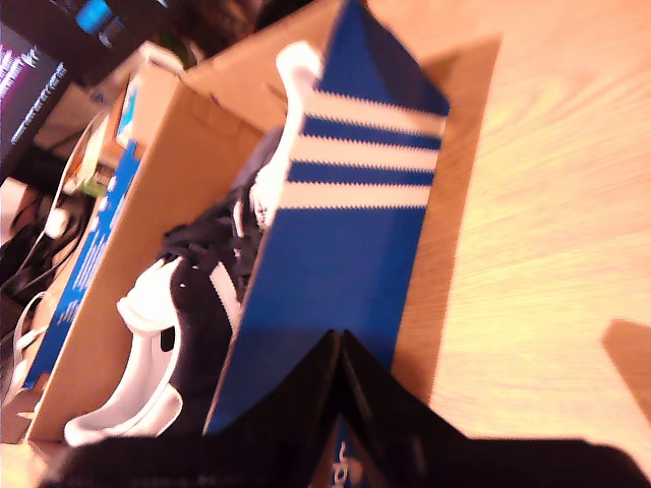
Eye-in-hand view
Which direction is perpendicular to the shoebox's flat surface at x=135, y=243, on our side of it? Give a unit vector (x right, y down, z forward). [0.72, 0.04, -0.70]
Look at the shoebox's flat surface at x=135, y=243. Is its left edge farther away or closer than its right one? Closer.
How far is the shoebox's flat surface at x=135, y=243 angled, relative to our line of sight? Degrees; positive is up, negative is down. -2
